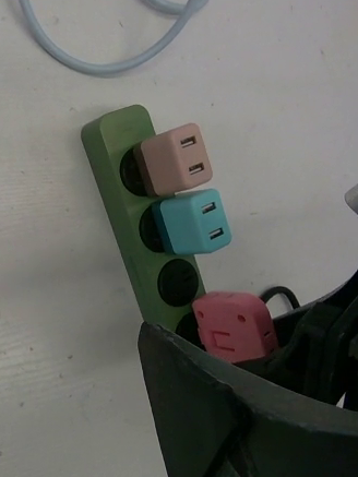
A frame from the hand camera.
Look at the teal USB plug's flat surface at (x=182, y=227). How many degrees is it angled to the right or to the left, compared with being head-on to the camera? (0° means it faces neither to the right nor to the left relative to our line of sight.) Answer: left by 40°
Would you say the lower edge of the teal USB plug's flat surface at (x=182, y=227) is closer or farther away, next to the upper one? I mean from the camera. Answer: farther away
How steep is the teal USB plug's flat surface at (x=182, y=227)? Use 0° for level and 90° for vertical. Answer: 84°
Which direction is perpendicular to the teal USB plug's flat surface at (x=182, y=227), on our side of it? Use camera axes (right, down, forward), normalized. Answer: [-0.62, 0.32, -0.72]
